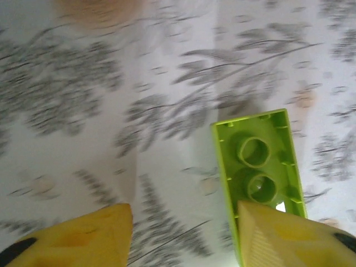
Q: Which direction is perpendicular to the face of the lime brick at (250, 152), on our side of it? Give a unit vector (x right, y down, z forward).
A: x=0.06, y=-0.05, z=-1.00
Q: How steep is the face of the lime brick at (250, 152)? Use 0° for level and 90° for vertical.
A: 3°
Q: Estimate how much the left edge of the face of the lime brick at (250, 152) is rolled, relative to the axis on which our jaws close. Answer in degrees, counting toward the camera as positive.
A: 5
